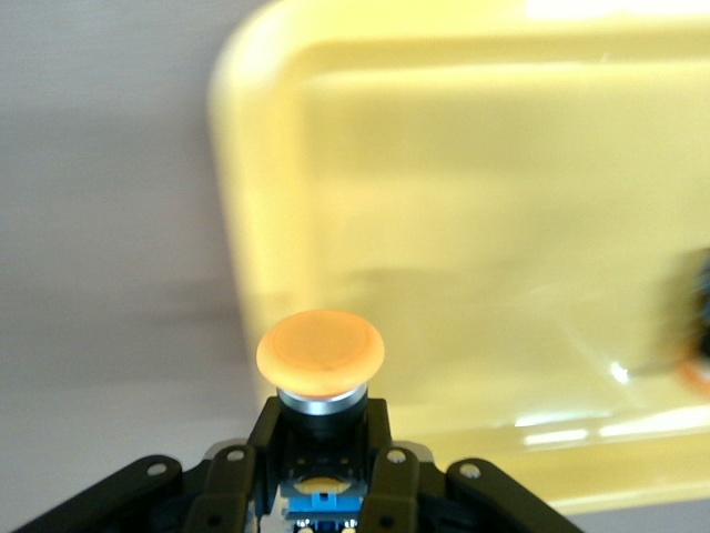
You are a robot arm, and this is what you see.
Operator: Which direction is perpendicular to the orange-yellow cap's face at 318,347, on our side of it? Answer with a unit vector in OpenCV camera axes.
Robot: x=0.05, y=-0.82, z=-0.57
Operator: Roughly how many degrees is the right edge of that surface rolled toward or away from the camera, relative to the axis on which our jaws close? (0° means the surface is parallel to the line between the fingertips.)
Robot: away by 3 degrees
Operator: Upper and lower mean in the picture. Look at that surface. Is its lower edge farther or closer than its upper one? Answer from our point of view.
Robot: closer
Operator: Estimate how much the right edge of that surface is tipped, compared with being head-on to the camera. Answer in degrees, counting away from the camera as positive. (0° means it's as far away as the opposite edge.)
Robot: 0
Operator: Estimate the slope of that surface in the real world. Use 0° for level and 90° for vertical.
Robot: 80 degrees
